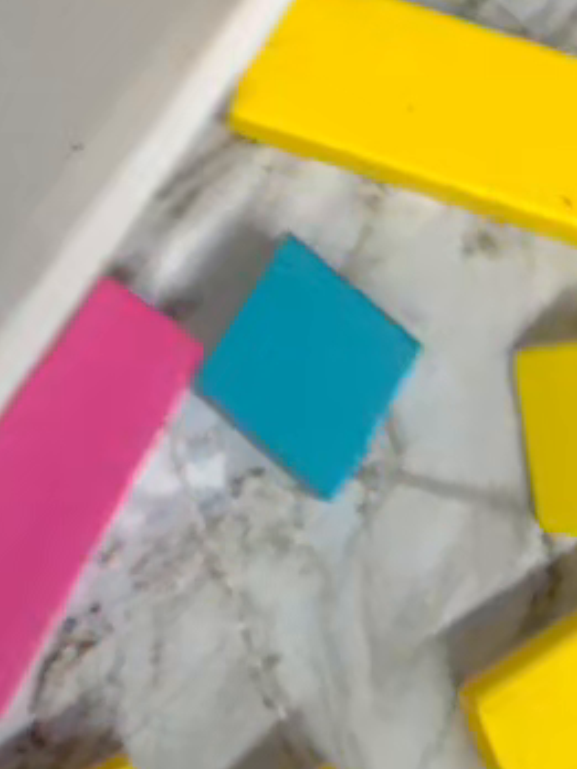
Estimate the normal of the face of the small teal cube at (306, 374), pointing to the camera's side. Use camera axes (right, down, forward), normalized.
x=0.16, y=-0.02, z=-0.99
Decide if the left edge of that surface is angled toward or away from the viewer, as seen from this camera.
toward the viewer
